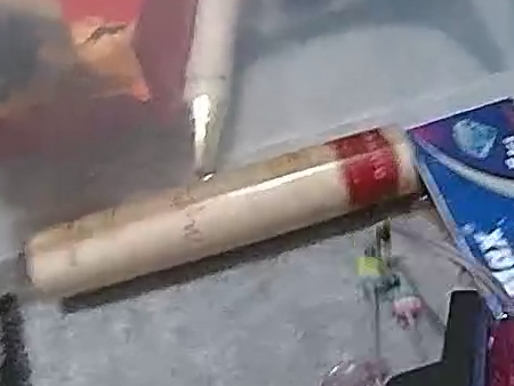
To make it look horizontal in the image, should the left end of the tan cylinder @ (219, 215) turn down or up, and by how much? turn it 19° up
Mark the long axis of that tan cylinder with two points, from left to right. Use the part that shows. (30, 280) and (411, 150)
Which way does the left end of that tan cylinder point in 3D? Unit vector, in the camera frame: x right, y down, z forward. (-0.95, 0.32, 0.06)
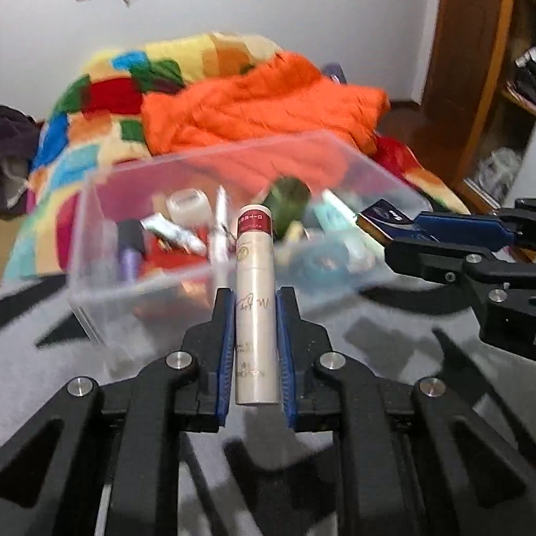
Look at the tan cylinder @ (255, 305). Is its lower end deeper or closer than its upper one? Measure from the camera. closer
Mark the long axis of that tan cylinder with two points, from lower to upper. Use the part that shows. (257, 404) and (254, 204)
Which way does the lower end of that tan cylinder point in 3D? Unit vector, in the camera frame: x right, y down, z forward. (0.03, 0.87, -0.49)
